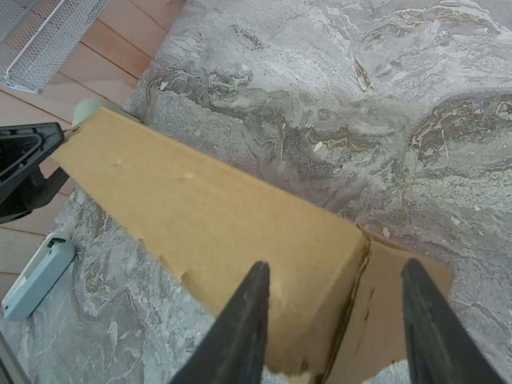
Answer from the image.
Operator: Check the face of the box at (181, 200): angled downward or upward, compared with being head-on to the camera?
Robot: Up.
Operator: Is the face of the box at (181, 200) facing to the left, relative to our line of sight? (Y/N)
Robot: Y
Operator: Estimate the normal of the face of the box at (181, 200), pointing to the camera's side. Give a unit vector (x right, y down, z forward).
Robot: [-0.45, -0.60, -0.66]
